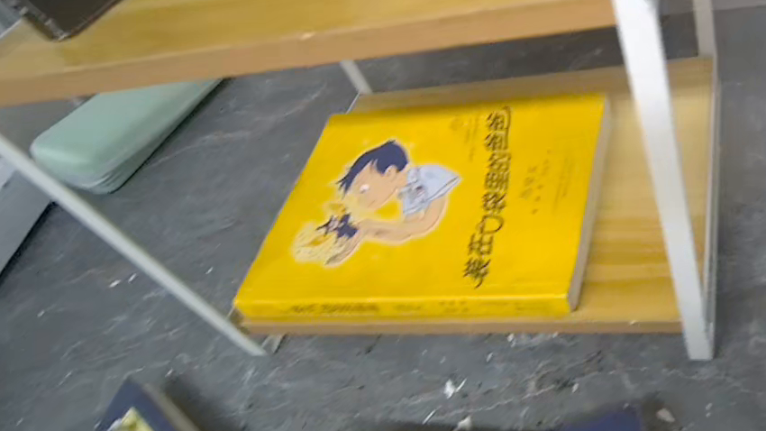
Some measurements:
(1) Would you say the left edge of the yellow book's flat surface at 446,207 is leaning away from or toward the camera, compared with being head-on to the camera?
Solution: Away
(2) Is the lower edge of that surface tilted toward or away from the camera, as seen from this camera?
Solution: Toward
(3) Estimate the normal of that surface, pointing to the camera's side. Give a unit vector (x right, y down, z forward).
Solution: x=-0.50, y=-0.59, z=-0.63
